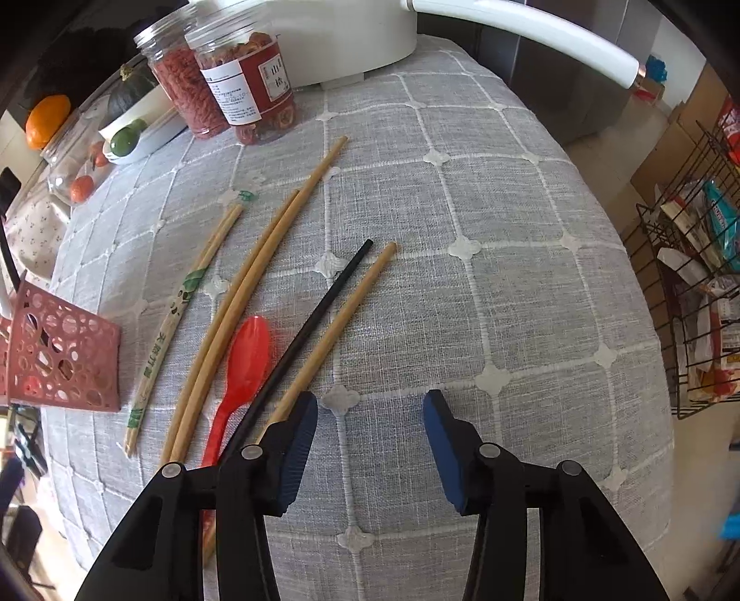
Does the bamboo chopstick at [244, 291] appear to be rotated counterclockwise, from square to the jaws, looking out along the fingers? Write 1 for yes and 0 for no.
0
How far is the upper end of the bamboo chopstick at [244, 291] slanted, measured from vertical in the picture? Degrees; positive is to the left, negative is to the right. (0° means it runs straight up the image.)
-28
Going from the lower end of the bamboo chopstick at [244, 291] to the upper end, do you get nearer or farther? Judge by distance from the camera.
Farther.
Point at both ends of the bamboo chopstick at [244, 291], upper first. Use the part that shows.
[346, 137] and [176, 463]
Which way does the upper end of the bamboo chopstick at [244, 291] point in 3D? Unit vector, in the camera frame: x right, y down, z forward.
x=0.40, y=-0.87, z=0.28
